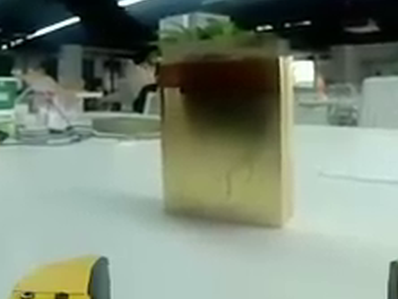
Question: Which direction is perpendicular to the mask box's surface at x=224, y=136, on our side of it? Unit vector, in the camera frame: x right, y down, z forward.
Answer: x=-0.48, y=0.16, z=-0.86

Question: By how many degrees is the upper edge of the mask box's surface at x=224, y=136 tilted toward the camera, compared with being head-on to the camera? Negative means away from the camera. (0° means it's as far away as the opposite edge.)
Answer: 9

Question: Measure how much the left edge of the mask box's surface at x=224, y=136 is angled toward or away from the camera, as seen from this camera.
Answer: 25° away

